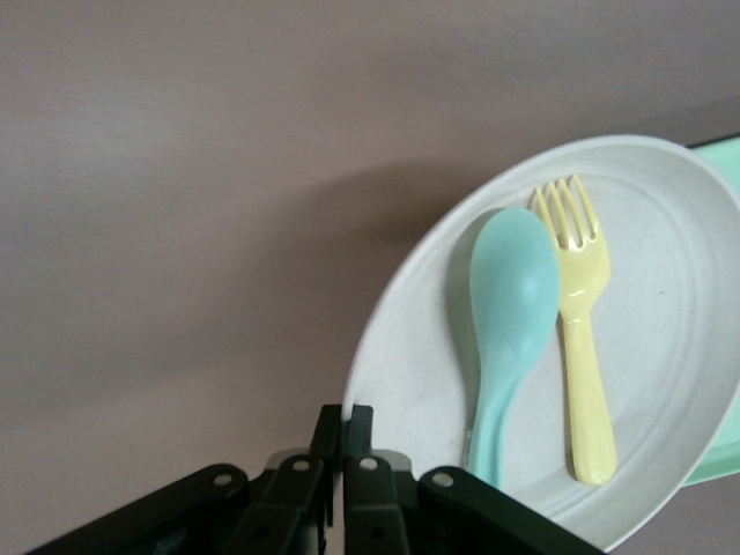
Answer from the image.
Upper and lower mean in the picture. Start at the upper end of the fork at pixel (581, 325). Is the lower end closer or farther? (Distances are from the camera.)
farther

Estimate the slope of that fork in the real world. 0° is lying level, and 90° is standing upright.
2°

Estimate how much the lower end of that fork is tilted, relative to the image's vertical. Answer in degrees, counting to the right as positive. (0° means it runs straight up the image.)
4

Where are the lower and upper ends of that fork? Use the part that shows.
(591, 485) and (571, 175)

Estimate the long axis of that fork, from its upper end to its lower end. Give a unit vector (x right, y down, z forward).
(0.25, 0.88, 0.40)

